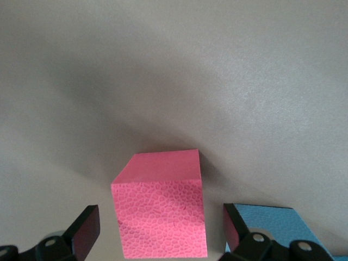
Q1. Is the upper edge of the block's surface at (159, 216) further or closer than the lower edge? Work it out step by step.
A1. Normal (right, down, forward): (-0.09, 0.19, -0.98)
Result: Closer.

